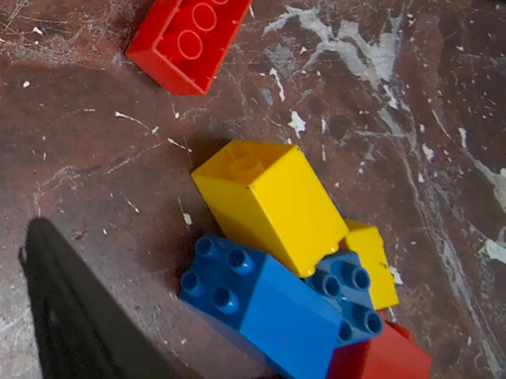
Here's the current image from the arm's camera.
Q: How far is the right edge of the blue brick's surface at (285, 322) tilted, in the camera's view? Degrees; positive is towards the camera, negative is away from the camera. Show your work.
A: Normal (right, down, forward): [0.73, 0.07, -0.68]
Result: -49
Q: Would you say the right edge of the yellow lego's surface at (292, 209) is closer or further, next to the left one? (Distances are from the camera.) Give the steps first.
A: Normal (right, down, forward): [0.73, 0.07, -0.68]
Result: further
